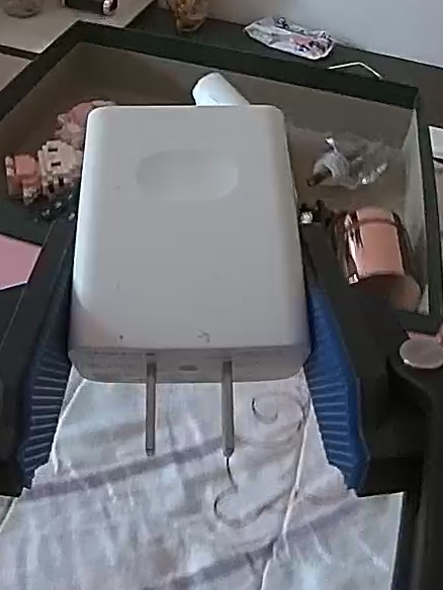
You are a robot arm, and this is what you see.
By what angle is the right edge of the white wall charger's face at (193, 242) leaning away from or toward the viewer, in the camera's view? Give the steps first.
Normal (right, down, forward): [0.08, -0.33, -0.94]
Result: 3 deg away
